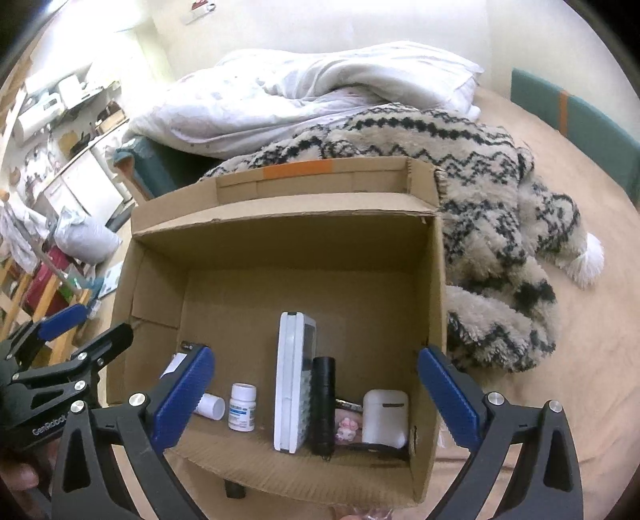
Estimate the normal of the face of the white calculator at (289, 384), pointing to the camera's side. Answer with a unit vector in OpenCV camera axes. x=-0.19, y=-0.36, z=-0.91
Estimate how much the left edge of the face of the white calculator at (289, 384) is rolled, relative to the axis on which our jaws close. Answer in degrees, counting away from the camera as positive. 12
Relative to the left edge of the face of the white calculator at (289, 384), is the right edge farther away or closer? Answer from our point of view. Closer
